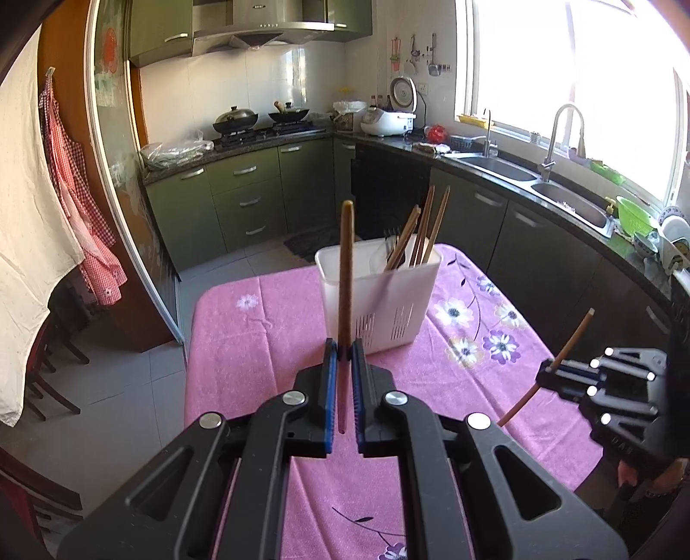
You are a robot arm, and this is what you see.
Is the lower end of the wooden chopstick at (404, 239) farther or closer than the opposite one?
Farther
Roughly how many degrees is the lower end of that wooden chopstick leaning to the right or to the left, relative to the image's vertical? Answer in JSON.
{"direction": "left", "degrees": 24}
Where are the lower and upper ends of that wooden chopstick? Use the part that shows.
(388, 273) and (419, 206)
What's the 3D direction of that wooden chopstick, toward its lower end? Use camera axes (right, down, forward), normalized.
(-0.27, 0.75, 0.60)
